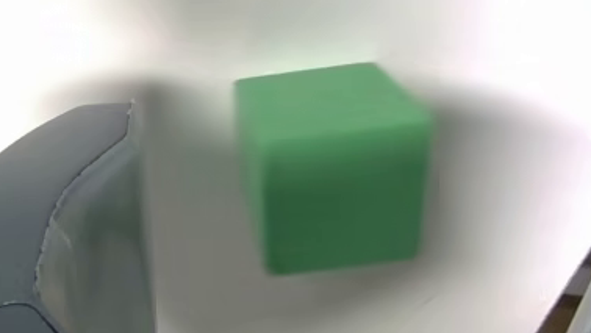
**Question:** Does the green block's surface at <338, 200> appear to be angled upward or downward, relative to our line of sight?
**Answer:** Down

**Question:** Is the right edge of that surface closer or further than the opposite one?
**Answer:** Further

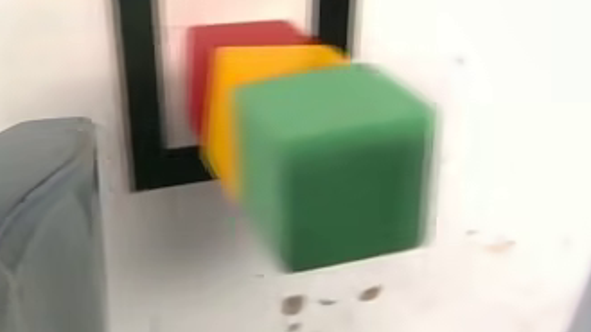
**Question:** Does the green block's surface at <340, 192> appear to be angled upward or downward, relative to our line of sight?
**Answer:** Down

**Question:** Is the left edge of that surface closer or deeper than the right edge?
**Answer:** Closer

